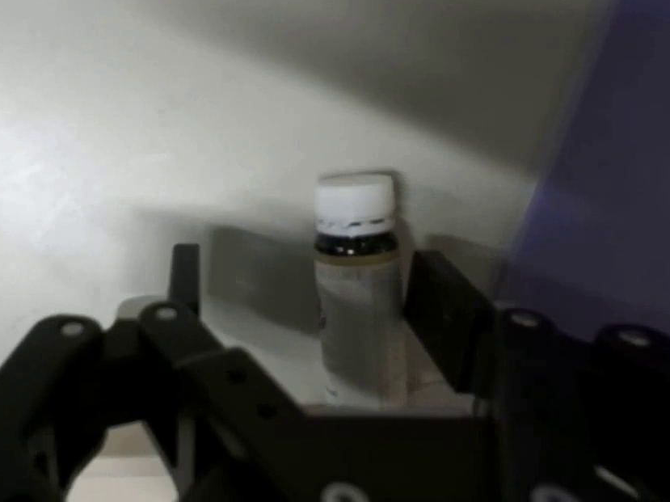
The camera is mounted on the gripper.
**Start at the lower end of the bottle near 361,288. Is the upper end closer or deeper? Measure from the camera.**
Closer.

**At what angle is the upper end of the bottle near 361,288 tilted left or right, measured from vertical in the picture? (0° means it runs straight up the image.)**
5° left.

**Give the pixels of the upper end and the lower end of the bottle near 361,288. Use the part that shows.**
351,174 and 372,409

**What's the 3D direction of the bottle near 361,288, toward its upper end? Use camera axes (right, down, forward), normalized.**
[-0.09, -0.98, -0.19]

